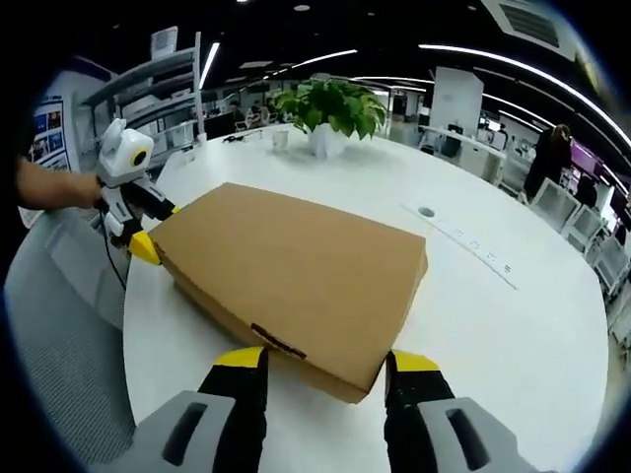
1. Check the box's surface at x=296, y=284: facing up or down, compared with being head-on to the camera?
Up
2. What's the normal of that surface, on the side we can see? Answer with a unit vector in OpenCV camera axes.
[-0.02, -0.80, -0.60]
